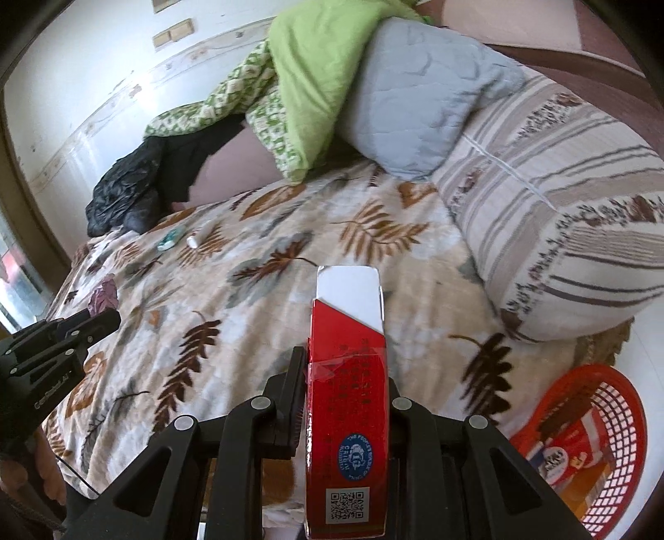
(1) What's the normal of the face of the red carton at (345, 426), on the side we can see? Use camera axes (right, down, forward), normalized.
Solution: x=-0.02, y=-0.47, z=-0.88
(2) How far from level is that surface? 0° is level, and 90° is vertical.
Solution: 23 deg
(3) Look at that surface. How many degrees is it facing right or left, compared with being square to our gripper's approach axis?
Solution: 3 deg left
